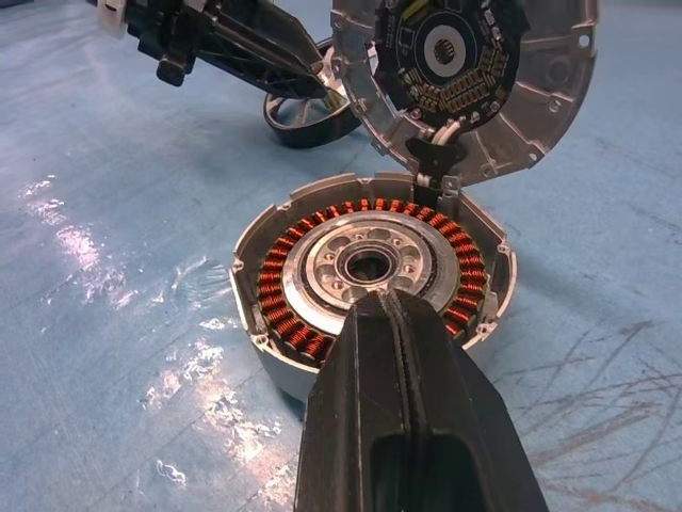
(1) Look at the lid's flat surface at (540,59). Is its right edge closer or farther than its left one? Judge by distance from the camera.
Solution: Closer.
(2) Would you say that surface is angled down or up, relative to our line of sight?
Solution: Down.
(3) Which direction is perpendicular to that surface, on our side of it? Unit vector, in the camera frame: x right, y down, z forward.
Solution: [-0.74, 0.46, -0.48]
